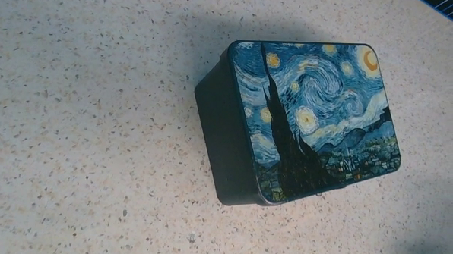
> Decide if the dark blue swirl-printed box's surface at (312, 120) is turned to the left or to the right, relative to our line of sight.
right
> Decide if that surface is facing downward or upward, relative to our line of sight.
up
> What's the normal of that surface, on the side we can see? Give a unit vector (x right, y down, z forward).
x=0.46, y=-0.27, z=-0.85
